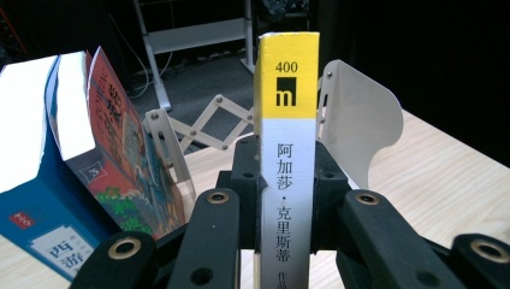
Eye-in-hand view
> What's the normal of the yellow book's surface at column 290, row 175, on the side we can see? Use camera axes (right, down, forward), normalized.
x=0.01, y=0.17, z=-0.99
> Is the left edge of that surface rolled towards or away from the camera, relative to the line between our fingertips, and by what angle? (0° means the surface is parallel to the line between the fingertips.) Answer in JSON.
{"direction": "none", "degrees": 0}
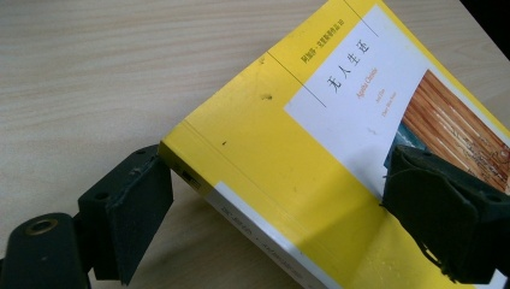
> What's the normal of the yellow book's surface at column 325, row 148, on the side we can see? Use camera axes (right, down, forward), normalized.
x=0.36, y=-0.31, z=-0.88
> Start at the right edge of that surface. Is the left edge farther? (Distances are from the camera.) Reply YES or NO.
NO
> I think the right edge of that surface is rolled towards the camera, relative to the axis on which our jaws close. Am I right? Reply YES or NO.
NO
